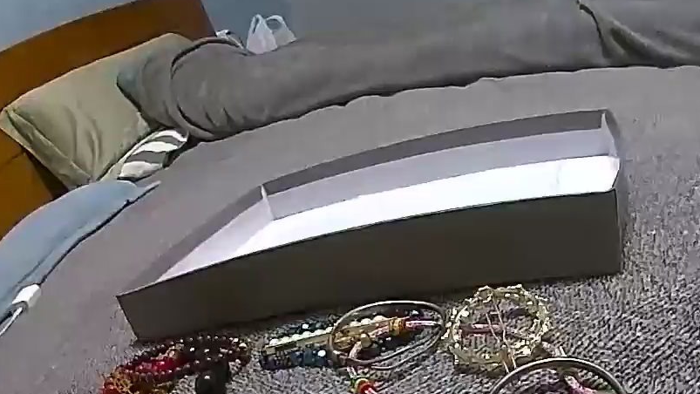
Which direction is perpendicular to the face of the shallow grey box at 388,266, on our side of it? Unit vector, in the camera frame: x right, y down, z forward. [-0.37, 0.36, -0.85]
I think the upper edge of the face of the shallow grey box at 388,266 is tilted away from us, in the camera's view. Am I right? no
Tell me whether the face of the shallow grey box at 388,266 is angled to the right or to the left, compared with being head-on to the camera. left
